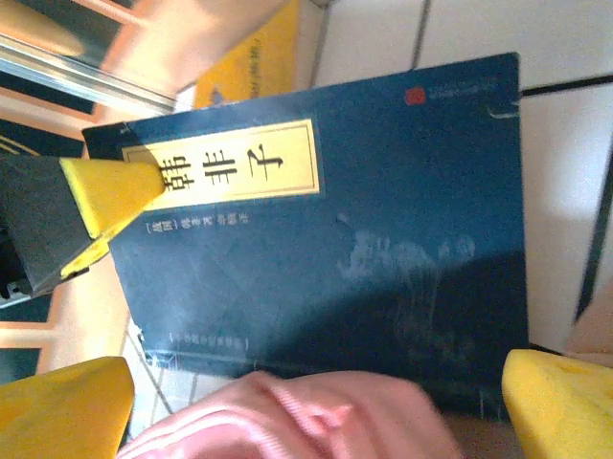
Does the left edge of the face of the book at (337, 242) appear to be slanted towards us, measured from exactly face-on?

No.

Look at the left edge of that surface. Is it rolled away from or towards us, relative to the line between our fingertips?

Away.

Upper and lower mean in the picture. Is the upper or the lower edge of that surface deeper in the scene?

Lower.

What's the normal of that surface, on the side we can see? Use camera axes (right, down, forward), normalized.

[-0.36, 0.20, -0.91]

